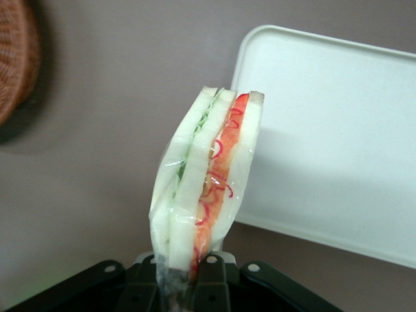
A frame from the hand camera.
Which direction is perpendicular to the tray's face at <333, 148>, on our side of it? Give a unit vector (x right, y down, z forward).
x=-0.14, y=0.20, z=-0.97
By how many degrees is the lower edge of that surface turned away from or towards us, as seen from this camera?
11° away from us
